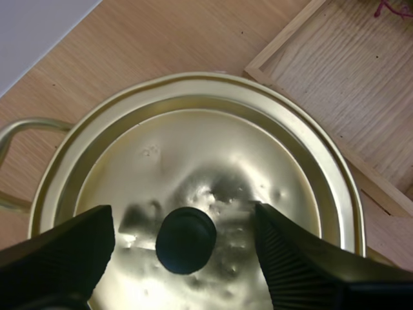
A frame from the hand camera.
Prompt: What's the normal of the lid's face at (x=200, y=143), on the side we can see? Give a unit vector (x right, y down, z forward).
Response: [-0.08, -0.18, -0.98]

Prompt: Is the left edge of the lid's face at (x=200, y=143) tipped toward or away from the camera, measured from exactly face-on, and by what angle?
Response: away by 6 deg

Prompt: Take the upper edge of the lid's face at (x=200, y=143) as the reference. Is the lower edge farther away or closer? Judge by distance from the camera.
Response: closer

